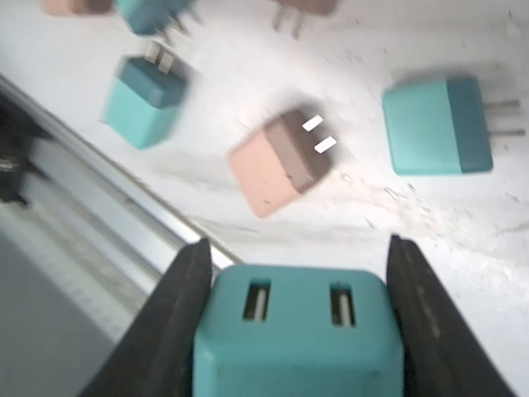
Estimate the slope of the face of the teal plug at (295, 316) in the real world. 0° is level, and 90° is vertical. 80°.
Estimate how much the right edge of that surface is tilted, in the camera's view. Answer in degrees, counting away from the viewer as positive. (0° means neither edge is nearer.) 3
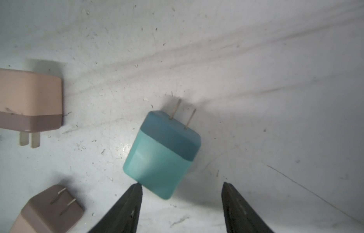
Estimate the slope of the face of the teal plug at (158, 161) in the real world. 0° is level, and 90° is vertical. 5°.
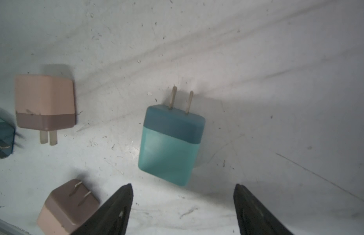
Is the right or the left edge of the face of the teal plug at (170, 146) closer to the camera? The right edge.
